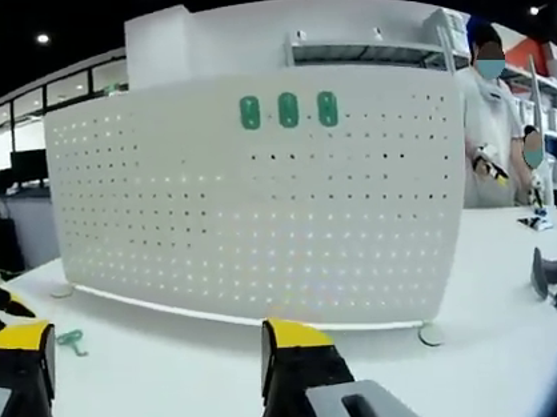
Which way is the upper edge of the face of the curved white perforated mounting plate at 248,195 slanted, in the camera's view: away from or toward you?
toward me
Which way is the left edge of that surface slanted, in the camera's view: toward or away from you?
away from me
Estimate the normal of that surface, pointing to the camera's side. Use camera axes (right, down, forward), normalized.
[-0.07, 0.23, -0.97]
